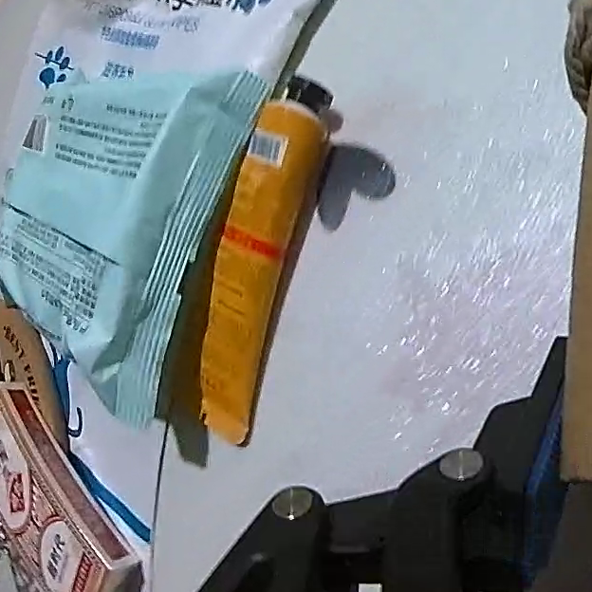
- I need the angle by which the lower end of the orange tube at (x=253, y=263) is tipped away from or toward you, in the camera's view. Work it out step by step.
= Ends: lower (x=217, y=441); upper (x=313, y=91)
Axis, upper to lower (right, down, forward): [-0.29, 0.95, 0.13]
Result: away by 6 degrees
